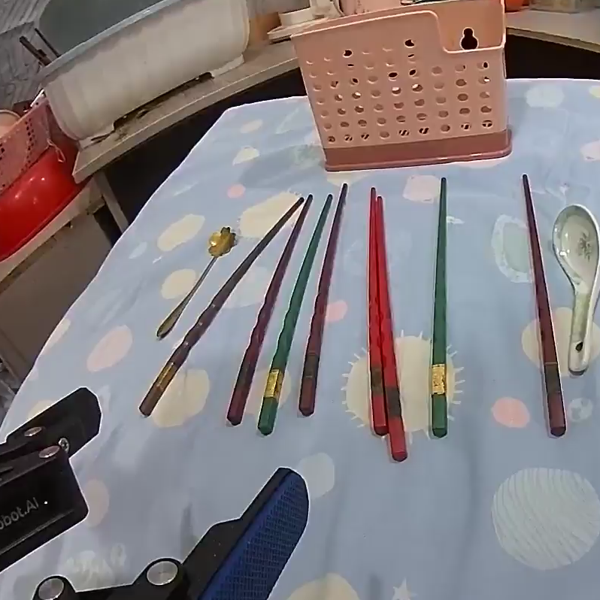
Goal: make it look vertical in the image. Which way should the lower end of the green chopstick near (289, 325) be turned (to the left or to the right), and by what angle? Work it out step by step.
Ends: lower (263, 435); upper (322, 217)
Result: Turn it 15 degrees right.
